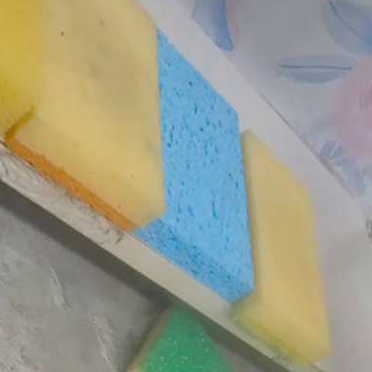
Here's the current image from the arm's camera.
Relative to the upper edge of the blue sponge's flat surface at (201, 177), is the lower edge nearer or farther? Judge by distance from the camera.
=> Nearer.
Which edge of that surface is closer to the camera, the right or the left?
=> Left.
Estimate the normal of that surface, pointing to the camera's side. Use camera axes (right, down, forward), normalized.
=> (0.75, -0.48, -0.46)
